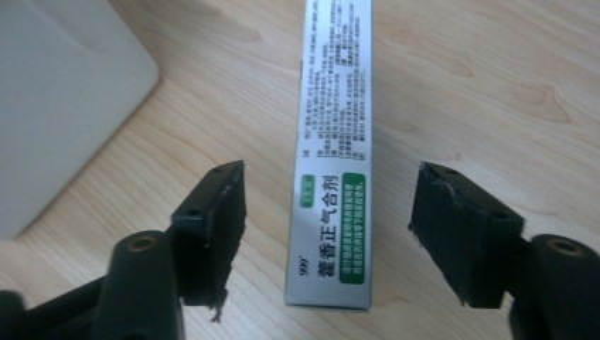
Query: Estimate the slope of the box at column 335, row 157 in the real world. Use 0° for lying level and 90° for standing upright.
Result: 1 degree
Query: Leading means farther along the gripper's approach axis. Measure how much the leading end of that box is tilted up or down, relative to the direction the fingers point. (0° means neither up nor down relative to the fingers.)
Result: 57 degrees up
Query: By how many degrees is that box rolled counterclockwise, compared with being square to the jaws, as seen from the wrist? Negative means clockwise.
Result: -5
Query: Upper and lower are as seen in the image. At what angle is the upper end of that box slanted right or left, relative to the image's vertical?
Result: 3 degrees right
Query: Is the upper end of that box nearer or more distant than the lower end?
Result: more distant
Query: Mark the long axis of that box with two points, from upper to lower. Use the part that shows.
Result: column 343, row 0 and column 327, row 308
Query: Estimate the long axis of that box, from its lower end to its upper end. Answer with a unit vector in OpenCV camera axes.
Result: x=0.08, y=-0.96, z=0.27
